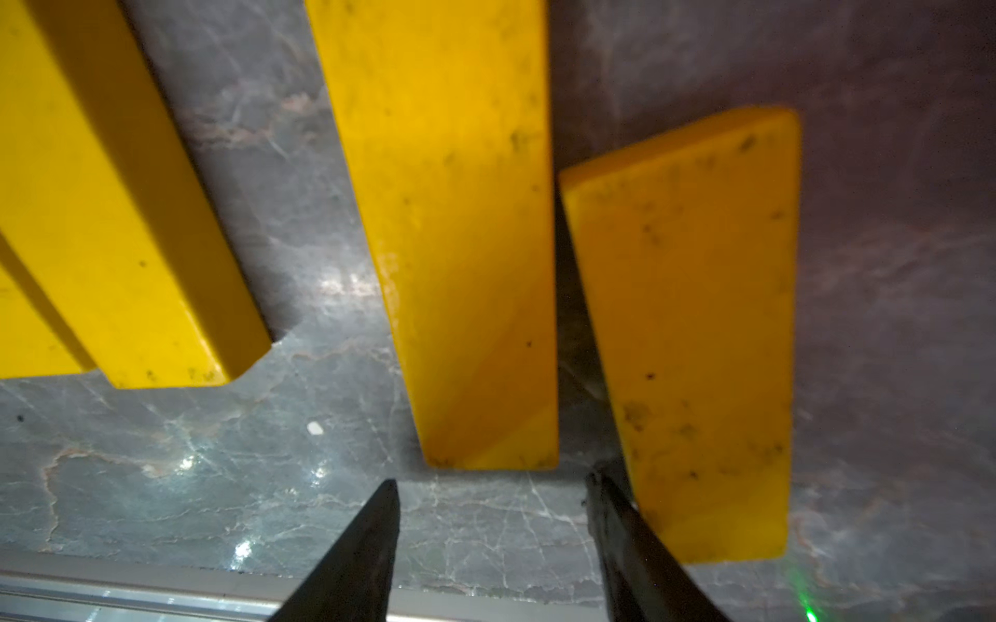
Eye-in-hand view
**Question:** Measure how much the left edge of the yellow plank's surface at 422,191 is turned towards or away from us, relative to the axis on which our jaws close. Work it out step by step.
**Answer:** Normal (right, down, forward): [-0.01, 0.47, -0.89]
Line between the fingertips: [1.00, 0.01, 0.01]
Result: 1° away.

